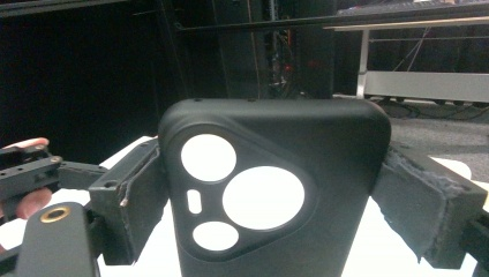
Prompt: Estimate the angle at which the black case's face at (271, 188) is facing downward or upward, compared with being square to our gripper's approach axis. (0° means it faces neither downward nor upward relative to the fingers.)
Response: down by 3 degrees

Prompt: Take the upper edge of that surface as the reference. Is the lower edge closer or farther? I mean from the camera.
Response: farther

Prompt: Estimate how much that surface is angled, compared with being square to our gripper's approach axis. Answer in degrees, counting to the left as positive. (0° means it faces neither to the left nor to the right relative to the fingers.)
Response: -1

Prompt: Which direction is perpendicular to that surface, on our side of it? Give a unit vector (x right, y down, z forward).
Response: (0.03, 0.35, -0.94)

